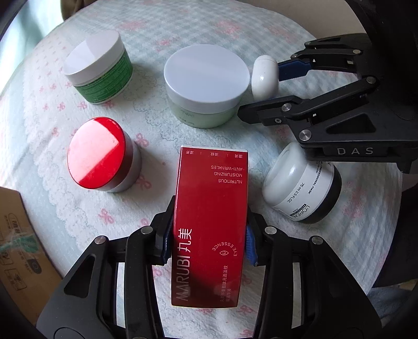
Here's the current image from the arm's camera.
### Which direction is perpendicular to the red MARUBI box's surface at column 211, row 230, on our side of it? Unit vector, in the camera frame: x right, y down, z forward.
(0.07, -0.22, -0.97)

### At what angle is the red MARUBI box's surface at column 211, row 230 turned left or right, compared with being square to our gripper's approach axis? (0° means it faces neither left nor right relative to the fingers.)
right by 4°

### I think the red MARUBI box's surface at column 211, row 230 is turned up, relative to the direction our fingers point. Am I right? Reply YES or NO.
YES

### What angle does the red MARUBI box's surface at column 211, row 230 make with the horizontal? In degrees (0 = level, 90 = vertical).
4°

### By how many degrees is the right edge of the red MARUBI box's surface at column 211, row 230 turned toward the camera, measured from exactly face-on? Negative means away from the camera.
-5

